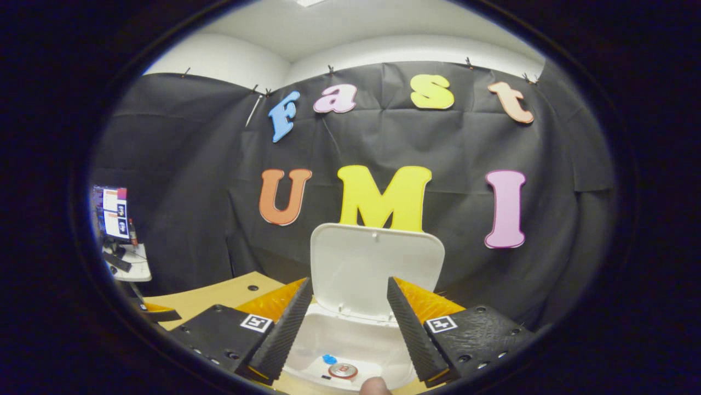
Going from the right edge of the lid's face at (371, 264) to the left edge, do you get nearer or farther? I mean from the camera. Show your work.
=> Normal (right, down, forward): x=-0.32, y=0.01, z=-0.95
Result: Farther.
